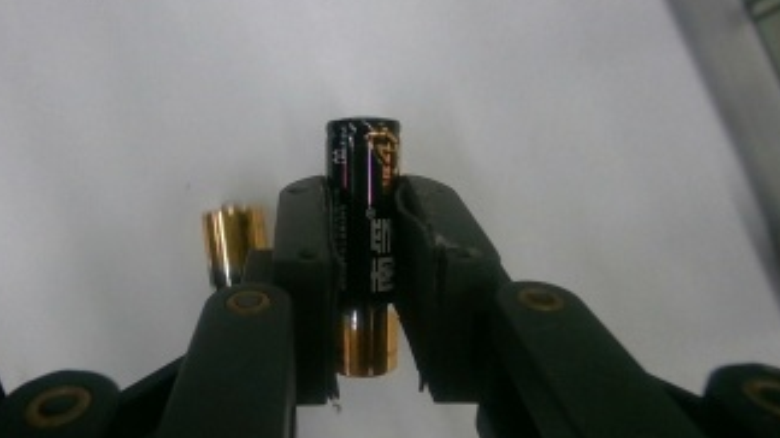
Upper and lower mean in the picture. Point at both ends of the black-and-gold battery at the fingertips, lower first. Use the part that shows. (x=368, y=376) and (x=368, y=118)
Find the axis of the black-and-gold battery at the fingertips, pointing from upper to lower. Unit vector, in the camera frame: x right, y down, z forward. (0.00, 1.00, 0.08)
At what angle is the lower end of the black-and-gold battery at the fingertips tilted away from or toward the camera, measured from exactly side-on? Away by 8 degrees
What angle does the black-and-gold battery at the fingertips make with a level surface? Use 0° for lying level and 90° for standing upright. 2 degrees
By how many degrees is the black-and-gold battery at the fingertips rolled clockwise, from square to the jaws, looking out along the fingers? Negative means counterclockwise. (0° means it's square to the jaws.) -1
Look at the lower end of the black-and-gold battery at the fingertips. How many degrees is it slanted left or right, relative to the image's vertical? 0 degrees
